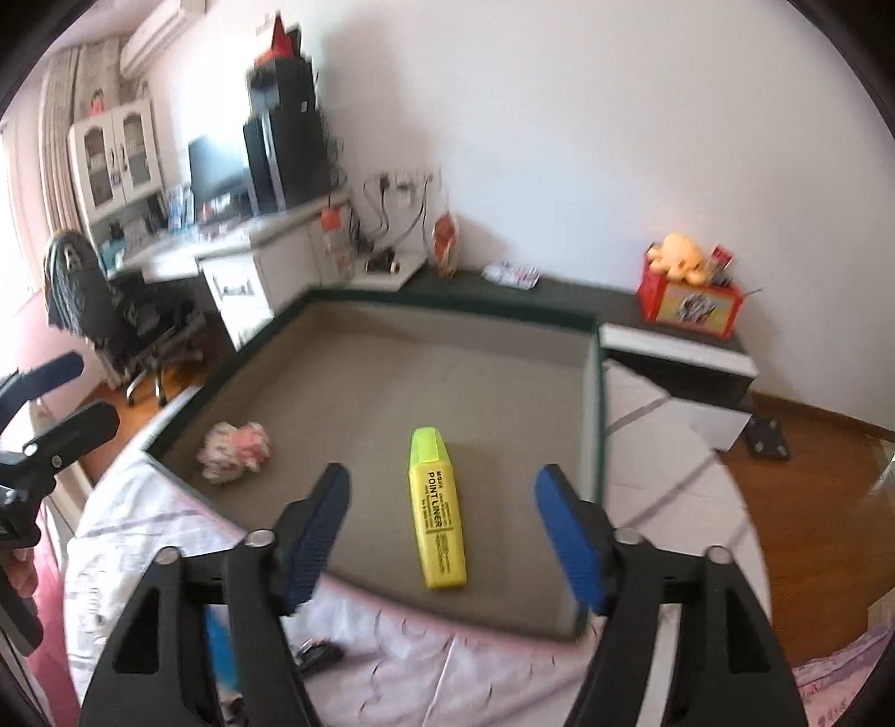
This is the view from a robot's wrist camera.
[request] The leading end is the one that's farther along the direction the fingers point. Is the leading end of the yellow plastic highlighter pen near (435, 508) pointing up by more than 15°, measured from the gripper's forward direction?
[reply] Yes
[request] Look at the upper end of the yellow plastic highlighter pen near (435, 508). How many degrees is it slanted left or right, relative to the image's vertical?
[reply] Left by 9°
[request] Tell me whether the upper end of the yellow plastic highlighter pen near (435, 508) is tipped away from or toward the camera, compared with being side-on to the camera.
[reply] Away
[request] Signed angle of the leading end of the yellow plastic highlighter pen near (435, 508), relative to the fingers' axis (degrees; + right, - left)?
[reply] -10
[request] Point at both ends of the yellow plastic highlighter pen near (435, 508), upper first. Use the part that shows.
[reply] (423, 426) and (448, 589)
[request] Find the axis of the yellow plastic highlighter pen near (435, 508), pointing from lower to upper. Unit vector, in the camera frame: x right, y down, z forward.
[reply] (-0.16, -0.67, 0.72)
